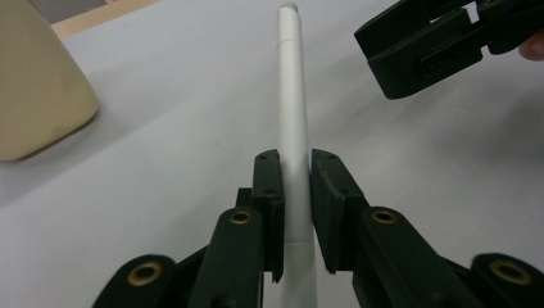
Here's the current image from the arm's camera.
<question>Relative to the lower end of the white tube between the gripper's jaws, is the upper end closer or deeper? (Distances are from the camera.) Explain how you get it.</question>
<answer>Ends: upper (285, 4); lower (303, 307)
Axis, lower to upper (right, down, forward): x=-0.02, y=-0.92, z=0.39
Result: deeper</answer>
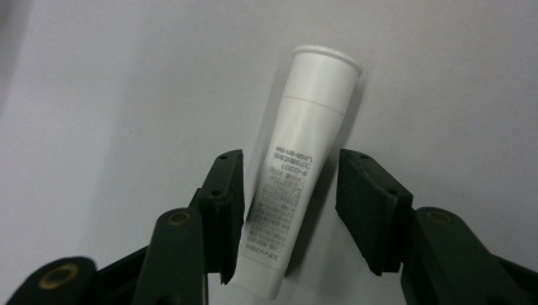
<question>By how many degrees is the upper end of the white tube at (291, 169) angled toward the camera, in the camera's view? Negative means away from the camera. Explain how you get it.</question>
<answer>Ends: upper (331, 48); lower (250, 293)
Axis, lower to upper (right, down, forward): x=0.31, y=-0.95, z=-0.06
Result: 7</answer>
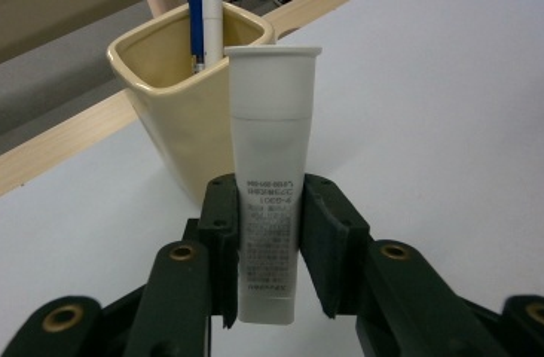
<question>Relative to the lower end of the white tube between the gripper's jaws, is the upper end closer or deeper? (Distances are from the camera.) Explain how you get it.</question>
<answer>Ends: upper (272, 45); lower (269, 324)
Axis, lower to upper (right, down, forward): x=0.01, y=-0.95, z=-0.32
Result: closer</answer>
